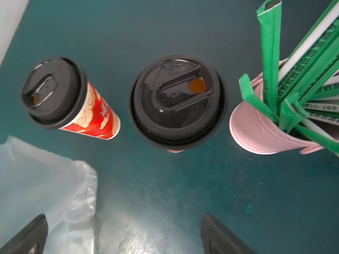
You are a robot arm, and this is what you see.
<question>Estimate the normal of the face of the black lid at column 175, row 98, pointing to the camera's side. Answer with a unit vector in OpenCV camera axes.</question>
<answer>[0.05, -0.21, -0.98]</answer>
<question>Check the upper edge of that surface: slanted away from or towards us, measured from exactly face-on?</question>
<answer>away</answer>
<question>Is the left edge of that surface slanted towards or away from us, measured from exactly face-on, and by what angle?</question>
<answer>towards by 5 deg</answer>
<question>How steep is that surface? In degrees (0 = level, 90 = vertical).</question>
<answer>5 deg</answer>
